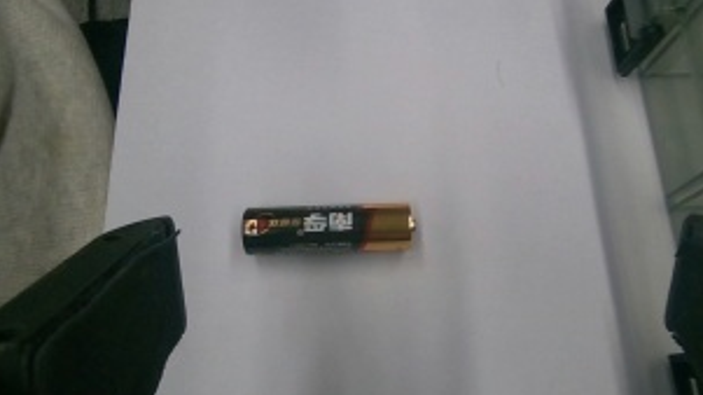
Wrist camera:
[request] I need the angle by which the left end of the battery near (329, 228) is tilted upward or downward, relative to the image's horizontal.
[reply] down by 2 degrees
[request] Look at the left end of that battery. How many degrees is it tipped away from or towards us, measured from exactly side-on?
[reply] away by 3 degrees
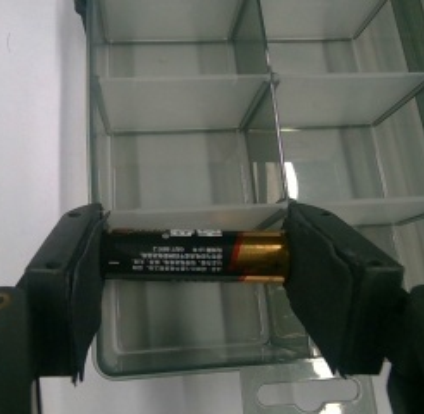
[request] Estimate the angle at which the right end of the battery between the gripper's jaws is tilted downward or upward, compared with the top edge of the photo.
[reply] down by 1 degree
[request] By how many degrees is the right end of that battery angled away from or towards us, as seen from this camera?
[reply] away by 2 degrees
